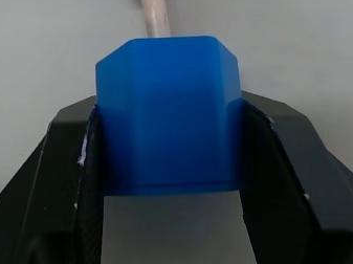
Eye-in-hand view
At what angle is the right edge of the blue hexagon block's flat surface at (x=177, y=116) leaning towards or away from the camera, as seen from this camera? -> 4 deg away.
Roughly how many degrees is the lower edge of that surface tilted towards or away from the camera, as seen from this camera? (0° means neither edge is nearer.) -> 9 deg towards.
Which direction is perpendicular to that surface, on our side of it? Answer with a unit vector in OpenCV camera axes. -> (0.07, -0.12, -0.99)
